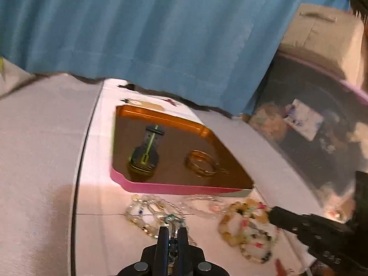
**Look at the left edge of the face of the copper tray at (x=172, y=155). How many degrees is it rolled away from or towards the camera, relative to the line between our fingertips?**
19° towards the camera

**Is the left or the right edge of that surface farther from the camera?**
the right edge

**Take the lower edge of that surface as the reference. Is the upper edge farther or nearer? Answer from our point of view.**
farther

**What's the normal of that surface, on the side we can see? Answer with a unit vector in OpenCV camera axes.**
x=0.37, y=-0.84, z=-0.39

